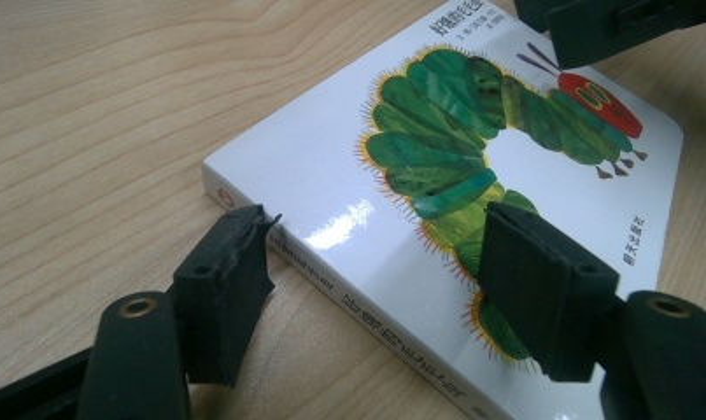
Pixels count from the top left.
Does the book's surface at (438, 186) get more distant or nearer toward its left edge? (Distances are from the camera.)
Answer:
nearer
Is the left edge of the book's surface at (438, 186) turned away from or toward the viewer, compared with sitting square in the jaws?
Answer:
toward the viewer
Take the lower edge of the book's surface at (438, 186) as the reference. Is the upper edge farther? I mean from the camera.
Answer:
yes
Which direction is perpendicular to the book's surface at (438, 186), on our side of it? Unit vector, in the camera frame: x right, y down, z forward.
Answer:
[0.27, -0.50, -0.82]
